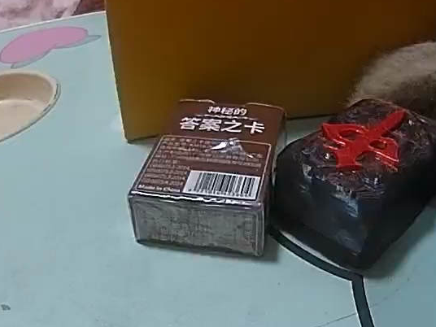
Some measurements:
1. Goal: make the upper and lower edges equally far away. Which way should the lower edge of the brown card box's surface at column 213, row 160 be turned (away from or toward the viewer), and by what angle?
turn it away from the viewer by 51°
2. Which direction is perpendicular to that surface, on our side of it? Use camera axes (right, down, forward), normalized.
(-0.04, -0.77, -0.64)
